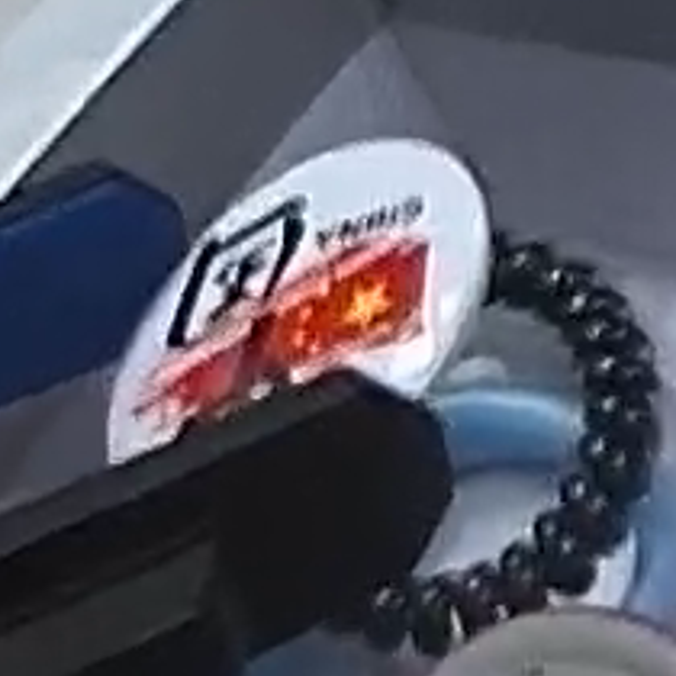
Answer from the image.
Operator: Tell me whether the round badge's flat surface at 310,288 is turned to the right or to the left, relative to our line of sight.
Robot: Left
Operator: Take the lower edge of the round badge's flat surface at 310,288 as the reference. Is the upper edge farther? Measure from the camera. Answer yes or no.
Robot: Yes
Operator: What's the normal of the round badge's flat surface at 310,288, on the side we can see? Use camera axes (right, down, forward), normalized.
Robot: [-0.59, -0.56, -0.58]
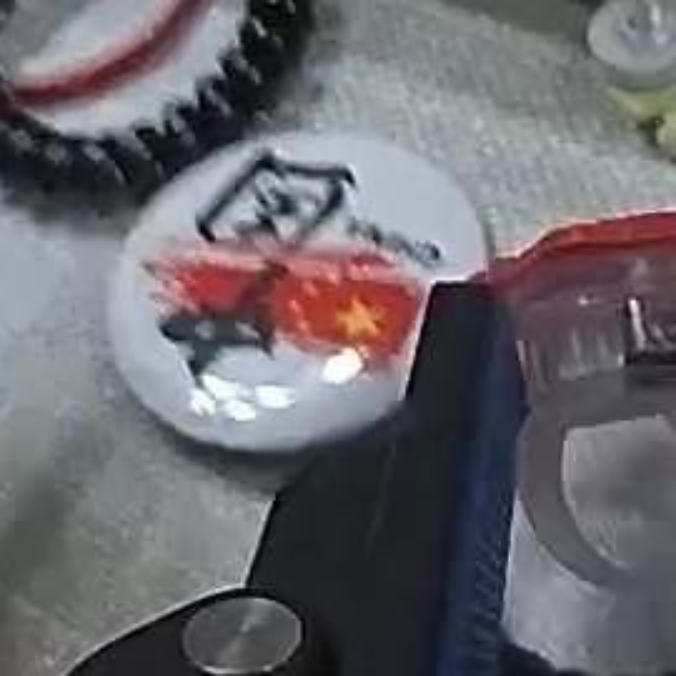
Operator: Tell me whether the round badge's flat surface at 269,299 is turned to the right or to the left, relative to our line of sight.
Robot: Left
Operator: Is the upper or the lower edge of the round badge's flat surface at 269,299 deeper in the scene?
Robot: Upper
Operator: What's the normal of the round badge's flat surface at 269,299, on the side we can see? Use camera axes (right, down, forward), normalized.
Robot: [-0.25, -0.52, -0.82]
